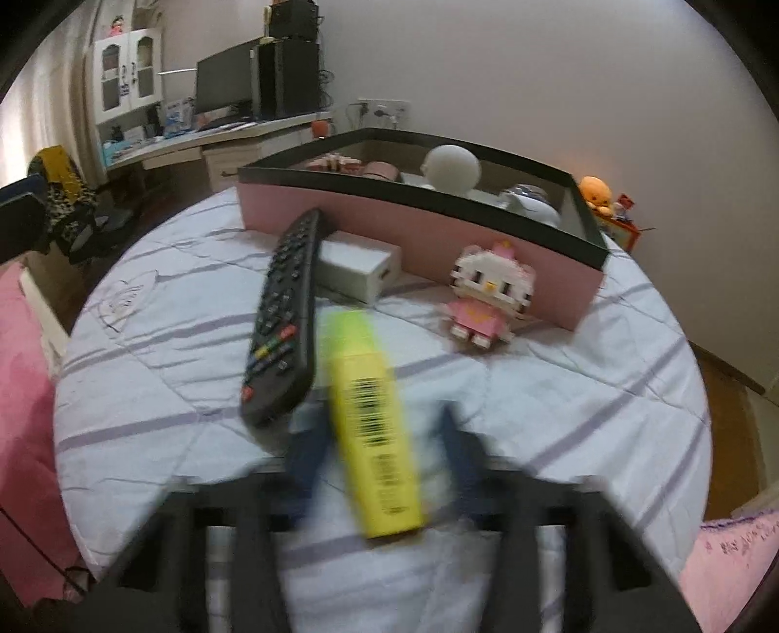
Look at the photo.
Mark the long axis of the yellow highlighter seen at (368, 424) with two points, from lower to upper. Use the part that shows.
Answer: (392, 535) and (347, 310)
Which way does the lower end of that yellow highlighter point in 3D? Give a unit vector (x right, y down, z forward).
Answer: [0.21, 0.82, -0.53]
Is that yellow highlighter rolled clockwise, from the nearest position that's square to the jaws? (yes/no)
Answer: No
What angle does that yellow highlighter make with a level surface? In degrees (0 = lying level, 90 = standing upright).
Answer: 14°
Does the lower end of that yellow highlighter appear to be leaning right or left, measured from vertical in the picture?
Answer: Right
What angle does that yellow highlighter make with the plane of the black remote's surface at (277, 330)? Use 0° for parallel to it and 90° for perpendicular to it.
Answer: 12°
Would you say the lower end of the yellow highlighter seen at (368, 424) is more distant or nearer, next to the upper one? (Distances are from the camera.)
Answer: Nearer
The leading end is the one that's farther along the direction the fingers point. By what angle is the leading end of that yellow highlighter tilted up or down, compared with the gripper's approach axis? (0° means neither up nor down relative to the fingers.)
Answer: 45° up
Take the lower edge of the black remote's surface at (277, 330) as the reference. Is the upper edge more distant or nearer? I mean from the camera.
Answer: More distant
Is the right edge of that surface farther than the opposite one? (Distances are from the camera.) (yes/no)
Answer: No
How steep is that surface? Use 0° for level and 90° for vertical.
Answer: 35°
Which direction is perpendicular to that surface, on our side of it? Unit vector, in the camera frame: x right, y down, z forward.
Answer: [-0.51, -0.55, -0.66]
